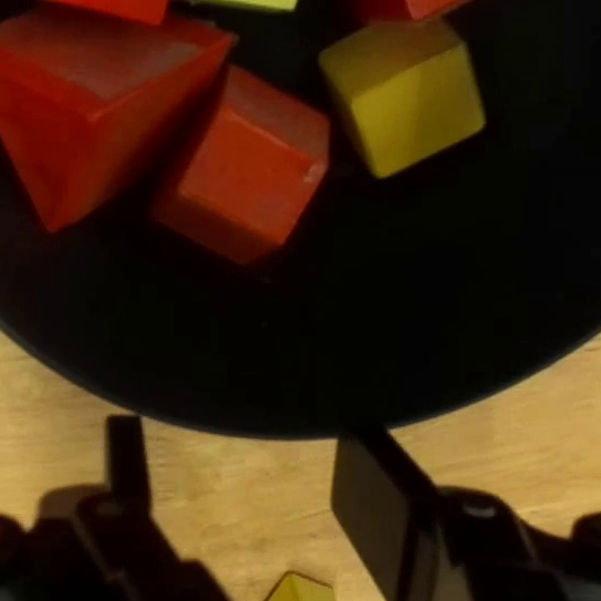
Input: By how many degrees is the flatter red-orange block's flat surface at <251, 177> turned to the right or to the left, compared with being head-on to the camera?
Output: 13° right
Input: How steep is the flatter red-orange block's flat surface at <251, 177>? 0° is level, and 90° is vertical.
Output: 5°
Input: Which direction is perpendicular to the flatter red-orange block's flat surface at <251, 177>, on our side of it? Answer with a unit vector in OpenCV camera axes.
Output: (0.27, 0.27, -0.92)
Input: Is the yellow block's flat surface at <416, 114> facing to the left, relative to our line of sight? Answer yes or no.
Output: no
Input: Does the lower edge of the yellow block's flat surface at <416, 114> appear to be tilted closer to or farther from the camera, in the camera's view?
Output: farther
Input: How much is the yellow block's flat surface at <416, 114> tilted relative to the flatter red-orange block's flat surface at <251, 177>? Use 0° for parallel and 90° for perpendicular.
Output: 5°
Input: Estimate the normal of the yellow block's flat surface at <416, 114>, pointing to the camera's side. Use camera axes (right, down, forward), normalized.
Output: (0.25, 0.35, -0.90)
